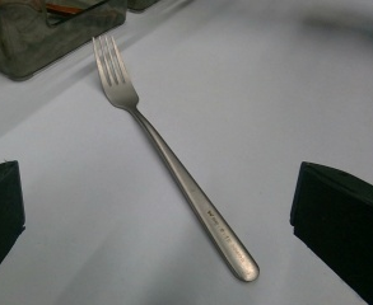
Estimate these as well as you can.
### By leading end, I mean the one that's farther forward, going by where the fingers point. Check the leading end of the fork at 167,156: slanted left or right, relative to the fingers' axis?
left

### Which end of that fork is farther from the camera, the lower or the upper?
upper

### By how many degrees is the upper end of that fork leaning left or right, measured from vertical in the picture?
left by 35°

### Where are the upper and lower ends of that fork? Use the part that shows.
87,41 and 254,280

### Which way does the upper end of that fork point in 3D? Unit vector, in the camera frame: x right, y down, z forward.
x=-0.53, y=-0.72, z=0.45

